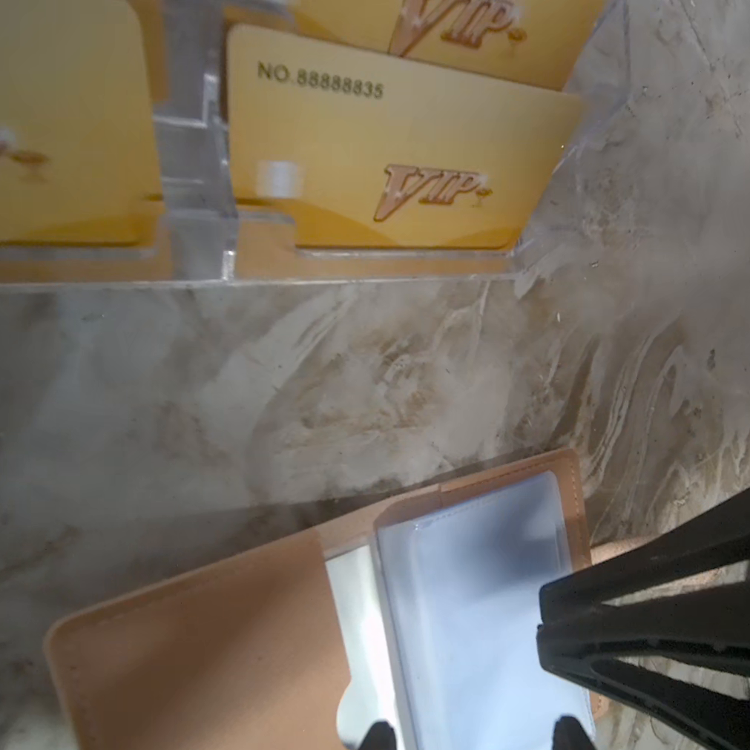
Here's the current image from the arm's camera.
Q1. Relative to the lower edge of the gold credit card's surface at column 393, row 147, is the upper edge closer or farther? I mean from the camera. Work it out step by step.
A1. Normal (right, down, forward): x=0.30, y=0.81, z=-0.51
Result: closer

